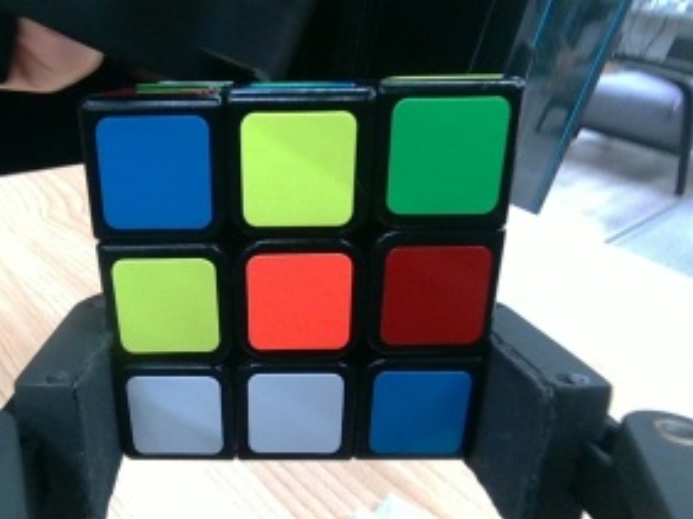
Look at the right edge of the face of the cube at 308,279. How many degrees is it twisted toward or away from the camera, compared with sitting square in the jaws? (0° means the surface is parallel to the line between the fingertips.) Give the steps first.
Normal (right, down, forward): [0.14, 0.29, -0.95]
Line between the fingertips: [0.98, 0.01, 0.20]
Result: 3 degrees toward.
